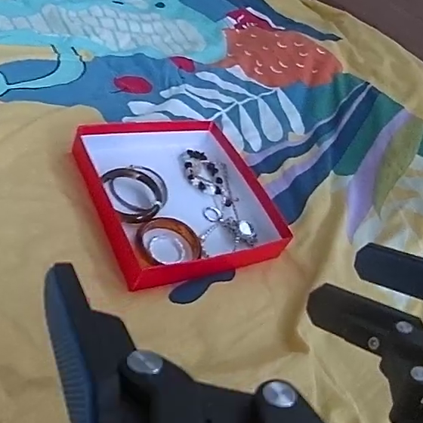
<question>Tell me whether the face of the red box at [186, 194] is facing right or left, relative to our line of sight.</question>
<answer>right</answer>
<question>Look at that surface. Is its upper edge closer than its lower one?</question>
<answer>no</answer>
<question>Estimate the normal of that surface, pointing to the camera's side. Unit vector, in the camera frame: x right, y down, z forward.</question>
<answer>[0.38, -0.65, -0.66]</answer>
